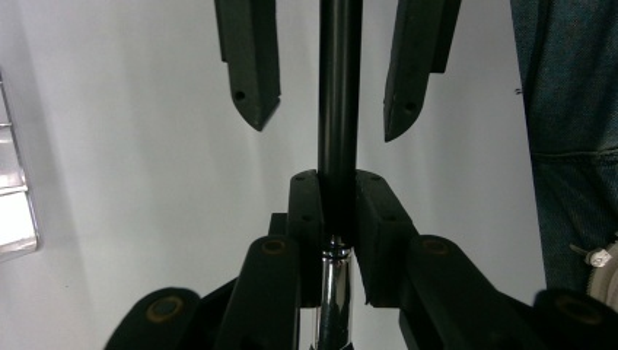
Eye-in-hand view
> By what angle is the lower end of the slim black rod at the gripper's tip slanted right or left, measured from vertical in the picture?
1° left
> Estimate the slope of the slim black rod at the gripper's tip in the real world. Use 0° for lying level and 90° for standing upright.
9°
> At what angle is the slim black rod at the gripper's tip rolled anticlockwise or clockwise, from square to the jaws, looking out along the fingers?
0°
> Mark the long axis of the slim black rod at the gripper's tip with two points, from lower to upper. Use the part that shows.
<336, 244> and <341, 0>
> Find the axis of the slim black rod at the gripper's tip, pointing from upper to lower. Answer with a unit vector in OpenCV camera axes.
x=0.00, y=0.97, z=0.25
